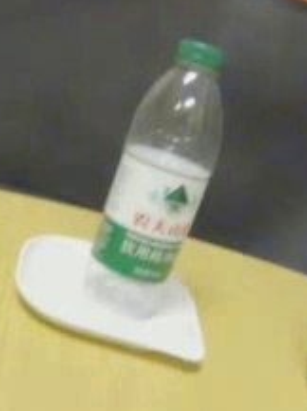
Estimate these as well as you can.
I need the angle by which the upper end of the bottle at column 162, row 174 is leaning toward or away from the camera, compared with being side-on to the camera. 6° toward the camera
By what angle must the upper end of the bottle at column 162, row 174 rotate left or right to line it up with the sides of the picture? turn it 18° left
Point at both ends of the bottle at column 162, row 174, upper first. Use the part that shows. column 199, row 41 and column 114, row 308
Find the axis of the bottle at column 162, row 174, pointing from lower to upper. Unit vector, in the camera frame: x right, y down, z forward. (0.30, -0.94, -0.15)
